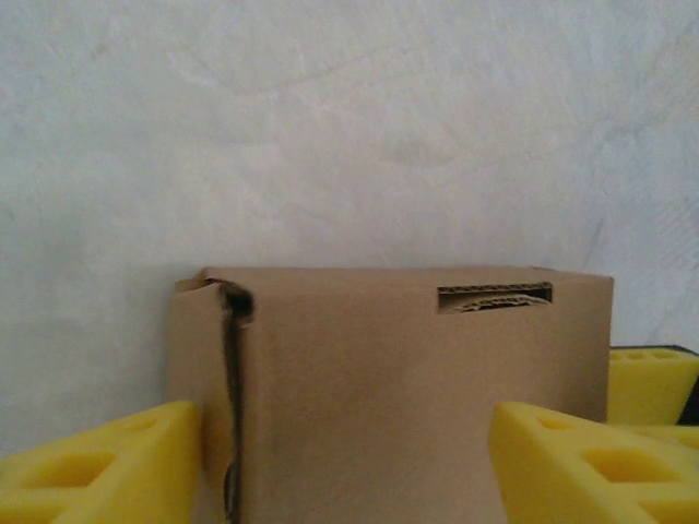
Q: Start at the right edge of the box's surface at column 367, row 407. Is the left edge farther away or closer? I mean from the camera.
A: closer
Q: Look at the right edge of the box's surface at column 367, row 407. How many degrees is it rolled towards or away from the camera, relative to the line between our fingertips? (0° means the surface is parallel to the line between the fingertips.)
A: away by 36 degrees
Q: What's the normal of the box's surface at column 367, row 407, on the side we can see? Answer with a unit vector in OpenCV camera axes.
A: [0.60, 0.04, -0.80]
